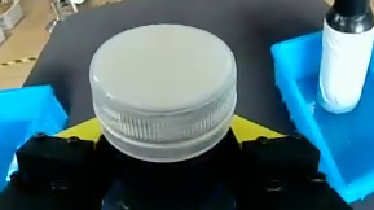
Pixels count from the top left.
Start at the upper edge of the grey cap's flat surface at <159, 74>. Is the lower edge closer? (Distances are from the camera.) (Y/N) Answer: Y
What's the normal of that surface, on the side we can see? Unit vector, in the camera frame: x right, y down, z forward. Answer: [0.03, -0.59, -0.81]
